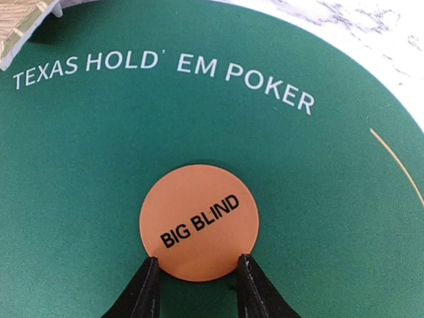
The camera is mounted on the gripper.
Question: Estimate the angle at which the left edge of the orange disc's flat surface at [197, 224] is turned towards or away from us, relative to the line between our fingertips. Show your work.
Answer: Normal (right, down, forward): [0.09, -0.20, -0.98]
Line between the fingertips: [1.00, -0.01, 0.06]
Result: 2 degrees towards.

